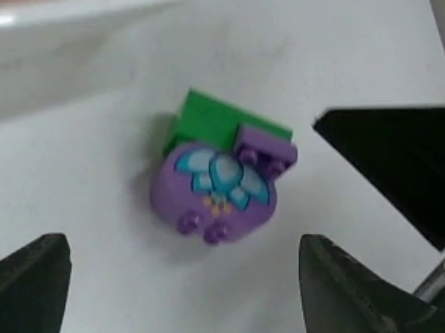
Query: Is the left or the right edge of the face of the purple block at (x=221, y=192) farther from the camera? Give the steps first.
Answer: Normal (right, down, forward): x=0.33, y=-0.33, z=-0.88
Result: right
